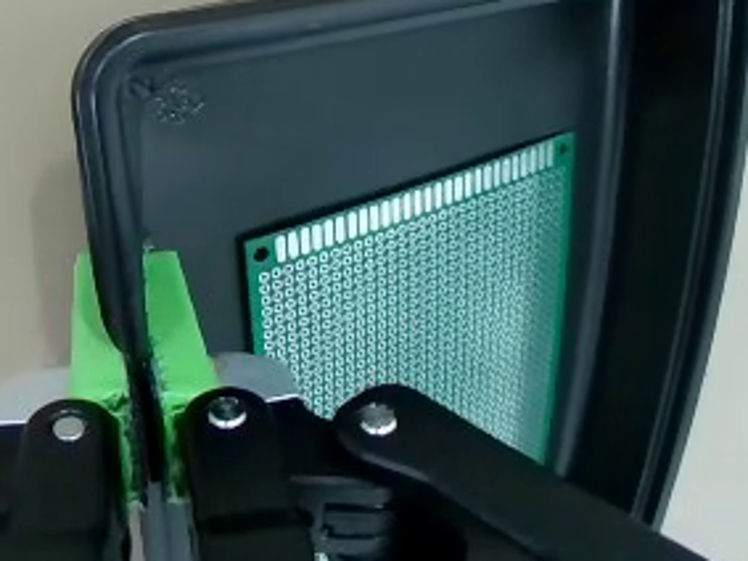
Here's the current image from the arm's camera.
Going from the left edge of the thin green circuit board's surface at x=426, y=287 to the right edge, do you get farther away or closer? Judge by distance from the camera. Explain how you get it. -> Normal (right, down, forward): x=0.48, y=0.44, z=-0.75
Result: Farther away.
